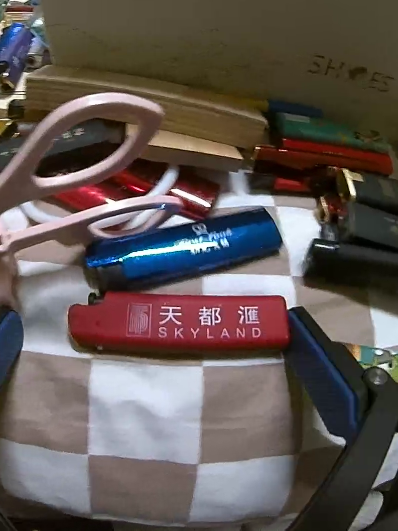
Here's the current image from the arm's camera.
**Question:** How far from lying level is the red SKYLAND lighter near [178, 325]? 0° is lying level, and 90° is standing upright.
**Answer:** 1°

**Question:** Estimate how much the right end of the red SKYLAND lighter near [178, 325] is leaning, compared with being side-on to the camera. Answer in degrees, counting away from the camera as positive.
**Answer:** 4

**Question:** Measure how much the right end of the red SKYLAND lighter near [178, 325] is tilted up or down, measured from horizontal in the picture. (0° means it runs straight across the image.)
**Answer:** down by 1°

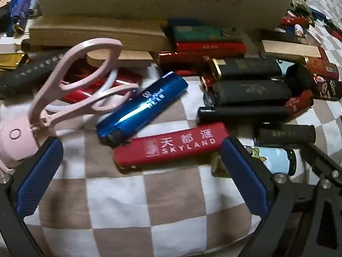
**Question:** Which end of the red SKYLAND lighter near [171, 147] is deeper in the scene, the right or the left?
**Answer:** right

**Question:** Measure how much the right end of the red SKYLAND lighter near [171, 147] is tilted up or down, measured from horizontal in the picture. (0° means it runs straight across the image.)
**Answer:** up by 13°

